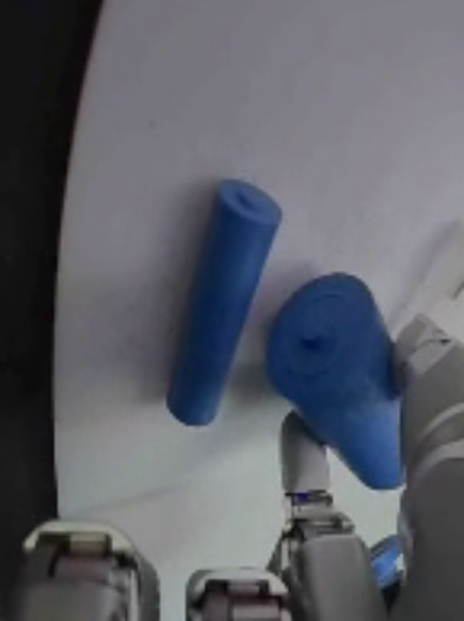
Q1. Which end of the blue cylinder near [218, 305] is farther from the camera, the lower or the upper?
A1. lower

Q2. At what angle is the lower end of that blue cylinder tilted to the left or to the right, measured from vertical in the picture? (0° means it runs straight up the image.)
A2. 16 degrees left

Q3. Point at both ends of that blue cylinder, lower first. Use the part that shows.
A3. [188, 424] and [256, 188]

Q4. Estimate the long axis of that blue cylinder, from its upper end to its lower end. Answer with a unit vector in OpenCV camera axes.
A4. [-0.29, 0.78, 0.56]

